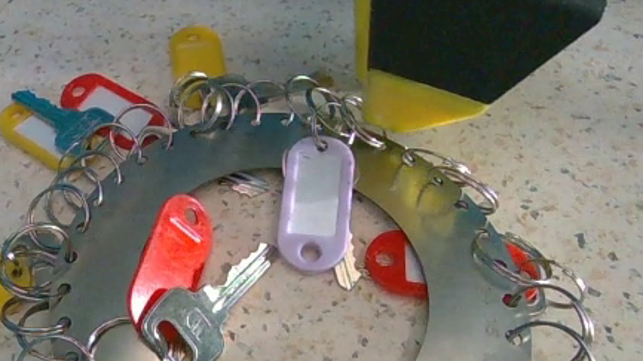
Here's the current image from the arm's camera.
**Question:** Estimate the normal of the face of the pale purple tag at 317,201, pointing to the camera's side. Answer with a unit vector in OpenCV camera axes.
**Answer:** x=0.01, y=-0.54, z=-0.84

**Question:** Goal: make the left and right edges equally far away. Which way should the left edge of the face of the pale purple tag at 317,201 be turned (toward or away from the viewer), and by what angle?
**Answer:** 0°

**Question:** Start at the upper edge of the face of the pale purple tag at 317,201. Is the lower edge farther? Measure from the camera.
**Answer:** no

